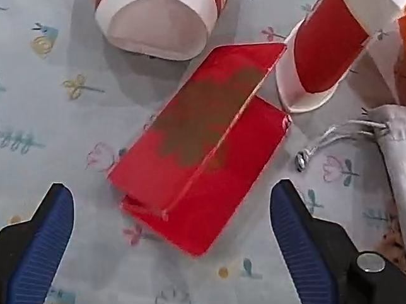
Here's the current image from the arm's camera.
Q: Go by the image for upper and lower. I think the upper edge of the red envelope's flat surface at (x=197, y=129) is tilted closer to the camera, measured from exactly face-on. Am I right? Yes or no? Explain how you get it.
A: Normal (right, down, forward): x=-0.49, y=-0.59, z=-0.64
Result: no
